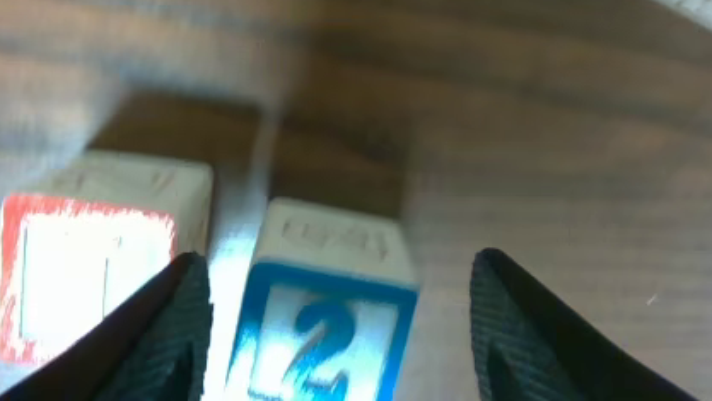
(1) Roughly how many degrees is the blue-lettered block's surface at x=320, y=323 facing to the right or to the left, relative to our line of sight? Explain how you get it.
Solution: Normal (right, down, forward): (0.06, 0.31, -0.95)
Result: 0 deg
